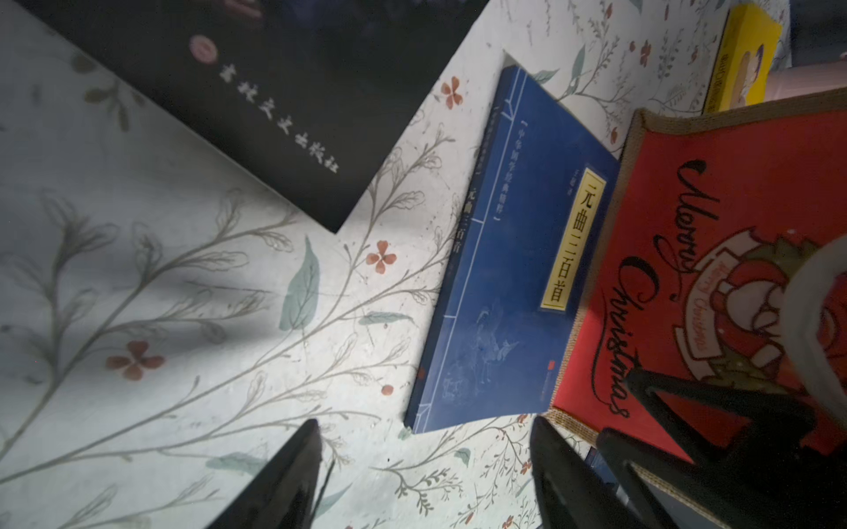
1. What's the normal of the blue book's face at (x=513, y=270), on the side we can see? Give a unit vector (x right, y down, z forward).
(0.54, 0.26, -0.80)
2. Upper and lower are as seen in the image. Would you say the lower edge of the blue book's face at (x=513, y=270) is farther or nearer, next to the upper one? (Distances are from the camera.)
Farther.
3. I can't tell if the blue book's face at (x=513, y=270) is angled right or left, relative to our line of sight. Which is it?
Right.
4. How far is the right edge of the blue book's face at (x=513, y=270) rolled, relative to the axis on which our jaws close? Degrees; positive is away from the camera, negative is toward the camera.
33
